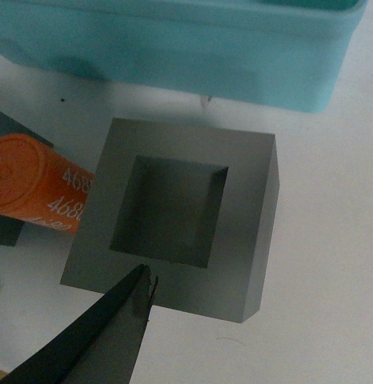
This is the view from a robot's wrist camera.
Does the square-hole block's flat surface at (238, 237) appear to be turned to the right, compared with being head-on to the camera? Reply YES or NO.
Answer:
NO
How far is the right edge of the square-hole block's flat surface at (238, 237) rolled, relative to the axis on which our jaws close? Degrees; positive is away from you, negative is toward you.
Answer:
-10
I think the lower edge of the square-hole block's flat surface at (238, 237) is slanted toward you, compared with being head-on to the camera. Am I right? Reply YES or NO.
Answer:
YES
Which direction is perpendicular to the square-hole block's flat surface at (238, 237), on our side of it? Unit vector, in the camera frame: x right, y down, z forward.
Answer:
(-0.32, -0.32, -0.89)
